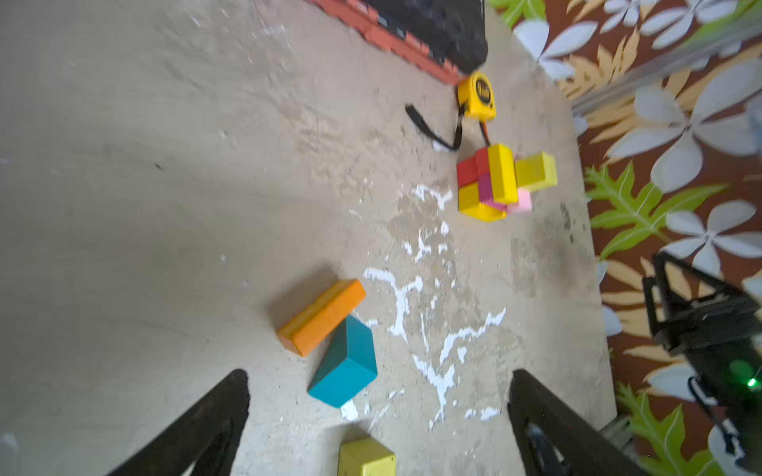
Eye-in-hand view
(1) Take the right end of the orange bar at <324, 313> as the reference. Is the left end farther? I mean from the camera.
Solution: no
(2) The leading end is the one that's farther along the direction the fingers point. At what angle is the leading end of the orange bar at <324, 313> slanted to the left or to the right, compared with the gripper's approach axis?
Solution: right by 41°
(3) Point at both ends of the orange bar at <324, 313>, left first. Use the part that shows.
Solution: <285, 349> and <360, 281>
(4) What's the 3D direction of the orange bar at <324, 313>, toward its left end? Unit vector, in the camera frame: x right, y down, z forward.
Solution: [-0.64, 0.48, -0.60]
